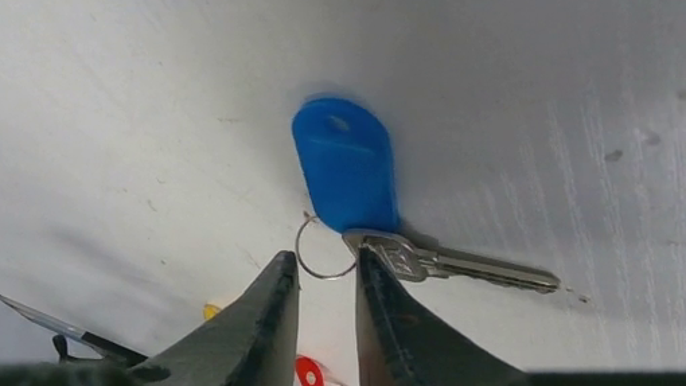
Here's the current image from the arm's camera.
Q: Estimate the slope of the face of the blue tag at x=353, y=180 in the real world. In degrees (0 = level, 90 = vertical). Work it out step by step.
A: Normal (right, down, forward): x=-0.41, y=0.72, z=-0.56
Up: x=-0.45, y=0.74, z=-0.50
Result: 4°
